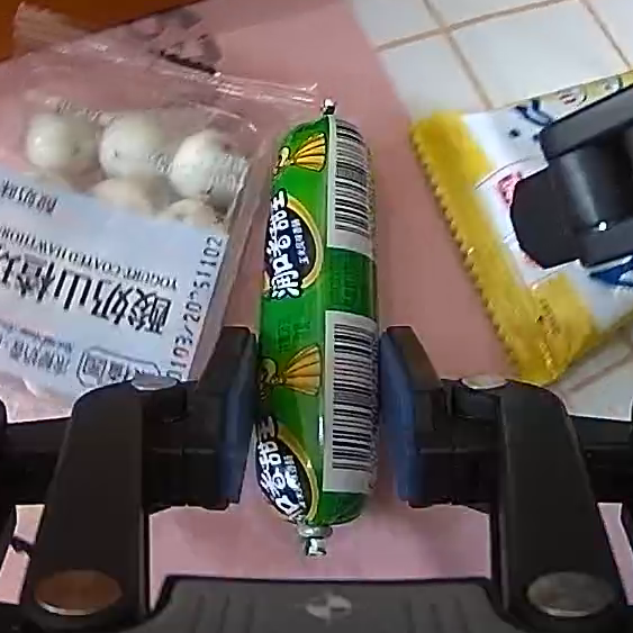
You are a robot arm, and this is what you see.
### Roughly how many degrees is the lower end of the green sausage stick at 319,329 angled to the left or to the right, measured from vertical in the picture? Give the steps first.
Ends: lower 311,554; upper 327,102
Result: left by 2 degrees

